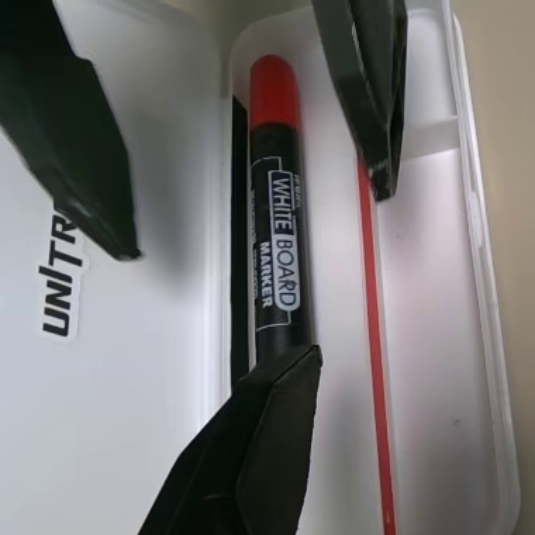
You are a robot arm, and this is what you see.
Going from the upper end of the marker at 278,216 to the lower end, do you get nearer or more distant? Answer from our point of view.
Nearer.

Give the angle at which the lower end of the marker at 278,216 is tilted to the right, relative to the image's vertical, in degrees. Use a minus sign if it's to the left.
2

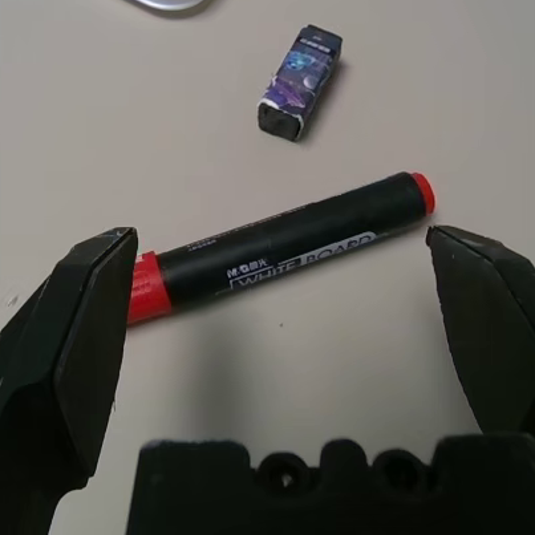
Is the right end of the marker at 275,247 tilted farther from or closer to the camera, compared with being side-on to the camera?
Farther.

